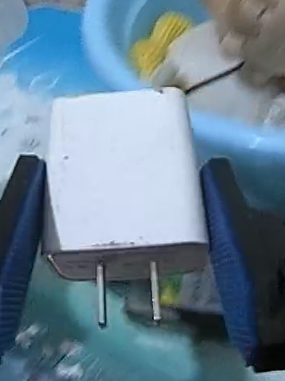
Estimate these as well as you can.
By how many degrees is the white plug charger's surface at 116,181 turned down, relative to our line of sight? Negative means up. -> -31
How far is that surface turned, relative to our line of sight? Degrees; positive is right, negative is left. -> -4
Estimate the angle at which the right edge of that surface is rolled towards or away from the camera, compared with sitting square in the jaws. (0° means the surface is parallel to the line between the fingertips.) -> 3 degrees towards
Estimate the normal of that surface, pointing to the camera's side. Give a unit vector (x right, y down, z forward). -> x=-0.02, y=-0.50, z=-0.86
